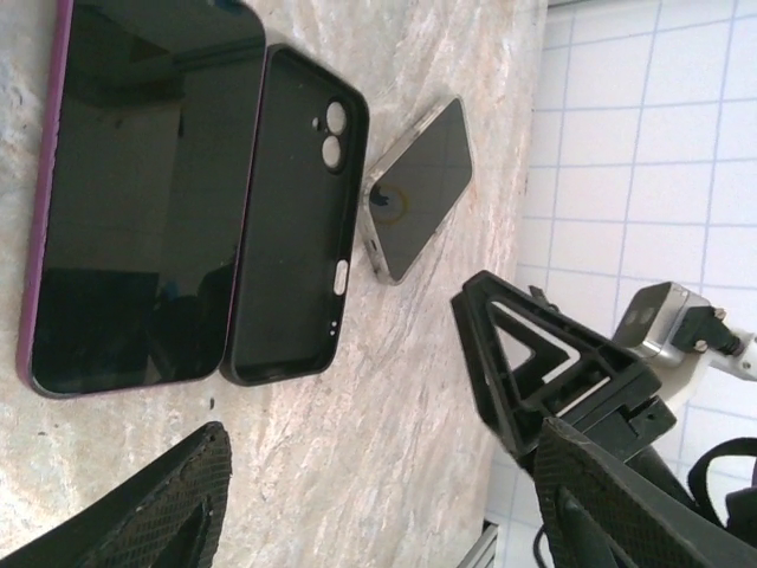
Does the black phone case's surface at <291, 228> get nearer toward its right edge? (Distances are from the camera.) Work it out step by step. Normal (right, down, forward): x=0.85, y=0.11, z=-0.51
Result: no
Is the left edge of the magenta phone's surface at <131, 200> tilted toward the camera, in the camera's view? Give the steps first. Normal (right, down, forward): x=0.83, y=0.13, z=-0.54
Result: yes
